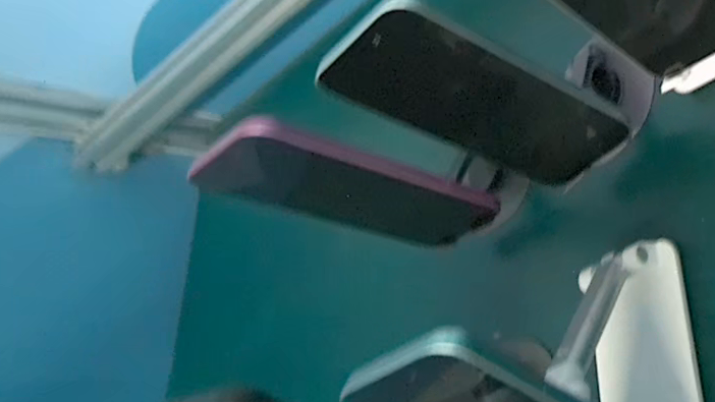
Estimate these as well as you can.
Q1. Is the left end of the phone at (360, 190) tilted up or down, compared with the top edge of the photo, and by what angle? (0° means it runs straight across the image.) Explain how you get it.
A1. Ends: left (203, 144); right (492, 229)
Result: up by 16 degrees

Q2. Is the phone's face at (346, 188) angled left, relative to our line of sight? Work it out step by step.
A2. Normal (right, down, forward): [-0.15, 0.89, -0.43]
Result: yes

